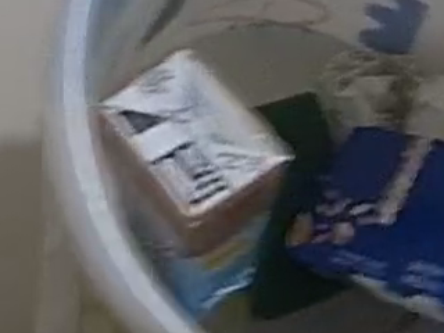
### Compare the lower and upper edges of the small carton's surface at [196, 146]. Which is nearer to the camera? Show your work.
Normal (right, down, forward): x=0.01, y=-0.39, z=-0.92
Result: the lower edge

